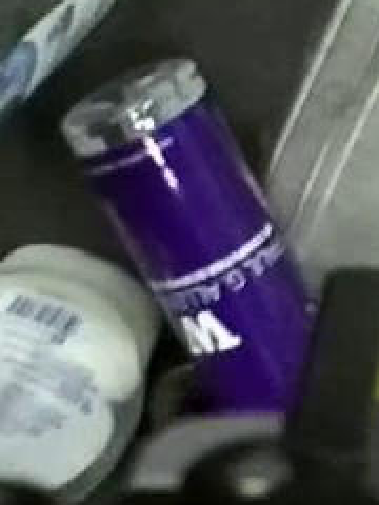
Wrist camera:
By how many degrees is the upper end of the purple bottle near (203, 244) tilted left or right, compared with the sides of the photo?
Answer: 28° left
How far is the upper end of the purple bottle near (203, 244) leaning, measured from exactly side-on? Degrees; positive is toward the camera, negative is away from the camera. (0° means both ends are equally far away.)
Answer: 14
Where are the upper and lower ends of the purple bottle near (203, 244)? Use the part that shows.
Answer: (116, 79) and (289, 407)
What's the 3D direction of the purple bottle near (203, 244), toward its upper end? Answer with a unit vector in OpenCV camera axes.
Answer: (-0.45, -0.86, -0.25)
